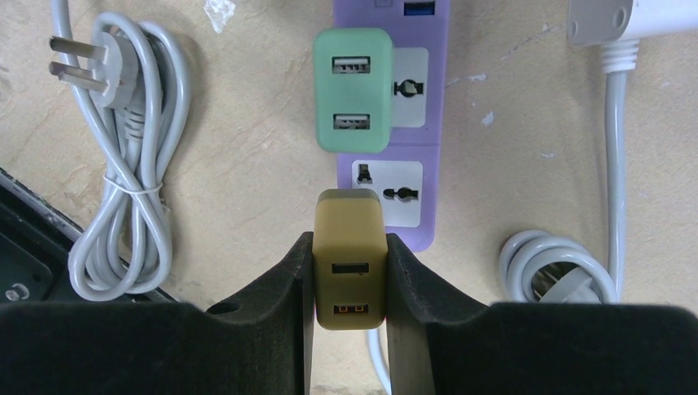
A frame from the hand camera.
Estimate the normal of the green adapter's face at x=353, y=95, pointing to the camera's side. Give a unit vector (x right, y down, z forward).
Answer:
x=-0.11, y=0.31, z=-0.94
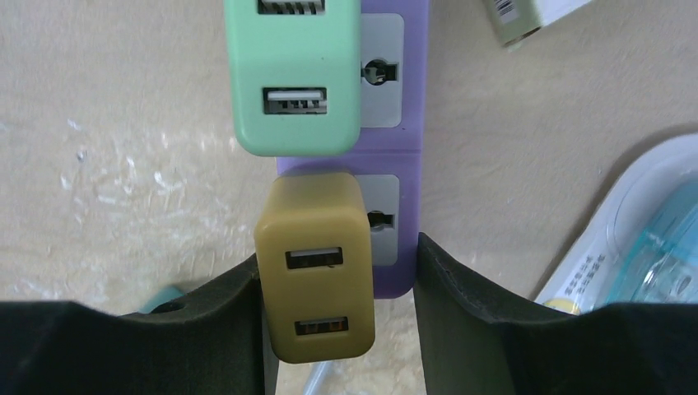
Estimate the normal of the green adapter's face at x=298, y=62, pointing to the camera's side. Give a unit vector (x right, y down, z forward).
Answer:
x=0.09, y=0.24, z=-0.97
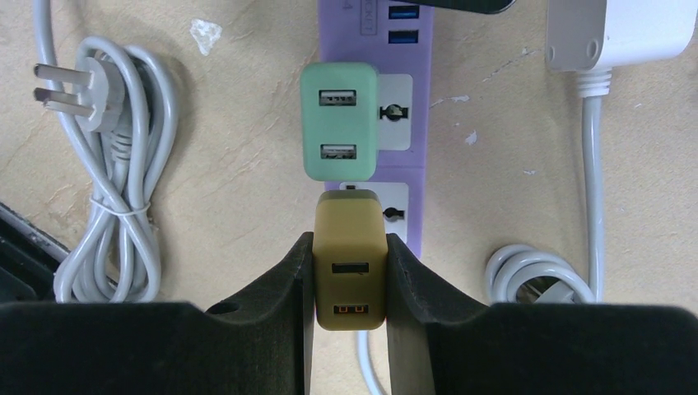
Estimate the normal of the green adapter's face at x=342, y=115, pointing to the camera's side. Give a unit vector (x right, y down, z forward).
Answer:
x=-0.03, y=0.15, z=-0.99
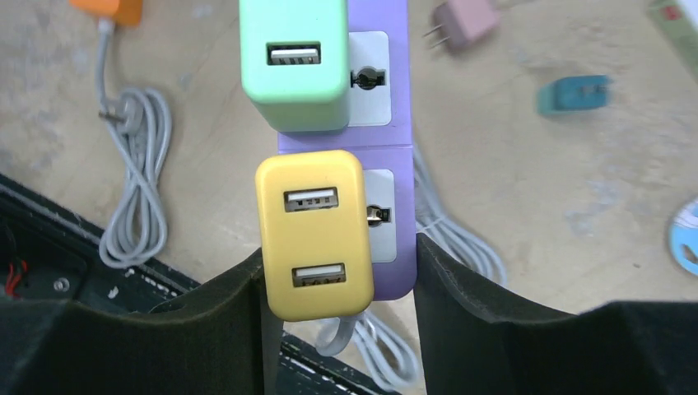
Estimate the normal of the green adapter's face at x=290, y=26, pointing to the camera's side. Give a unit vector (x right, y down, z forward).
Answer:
x=0.08, y=0.02, z=-1.00
